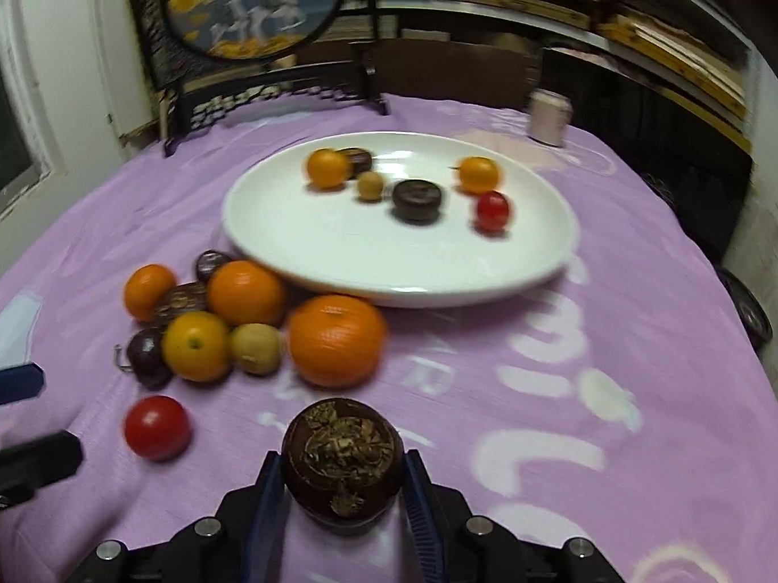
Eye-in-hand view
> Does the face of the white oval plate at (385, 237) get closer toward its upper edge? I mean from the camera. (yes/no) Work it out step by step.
Normal (right, down, forward): [0.02, -0.73, -0.69]
Result: No
